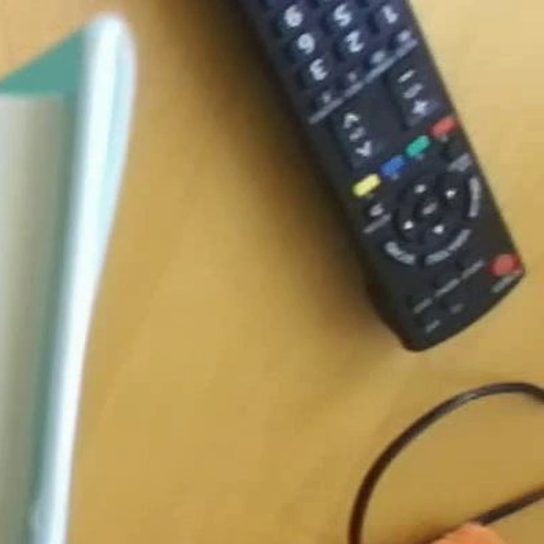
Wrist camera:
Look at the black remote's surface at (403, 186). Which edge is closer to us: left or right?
left
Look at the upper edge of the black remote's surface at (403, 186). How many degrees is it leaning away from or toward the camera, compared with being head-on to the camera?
8° toward
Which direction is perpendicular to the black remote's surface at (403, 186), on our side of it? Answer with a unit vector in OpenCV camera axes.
(0.57, 0.16, -0.81)
